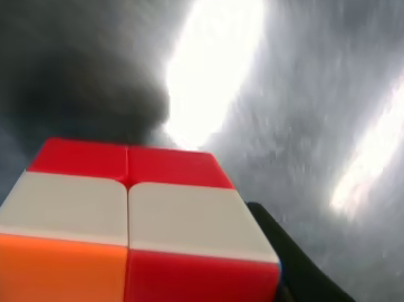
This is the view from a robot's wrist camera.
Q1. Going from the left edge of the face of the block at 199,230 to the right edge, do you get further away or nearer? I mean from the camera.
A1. Further away

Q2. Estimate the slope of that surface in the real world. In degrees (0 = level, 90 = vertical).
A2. 88 degrees

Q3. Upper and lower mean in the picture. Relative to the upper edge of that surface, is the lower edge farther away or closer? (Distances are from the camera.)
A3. Closer

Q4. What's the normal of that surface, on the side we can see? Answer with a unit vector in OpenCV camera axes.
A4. (0.17, -0.90, -0.40)

